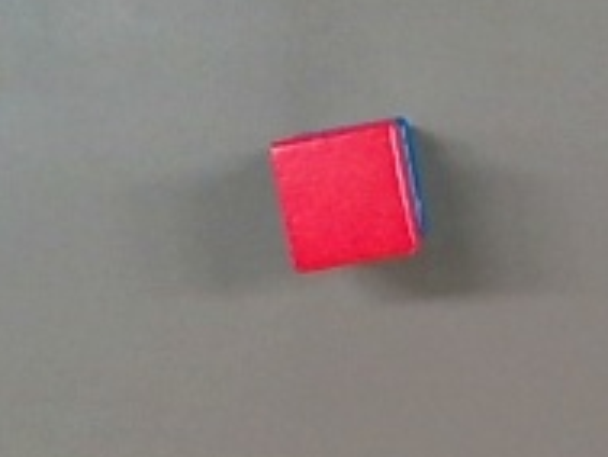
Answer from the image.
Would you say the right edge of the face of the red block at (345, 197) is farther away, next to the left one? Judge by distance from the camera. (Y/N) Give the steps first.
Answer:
Normal (right, down, forward): (-0.23, 0.02, -0.97)
Result: N
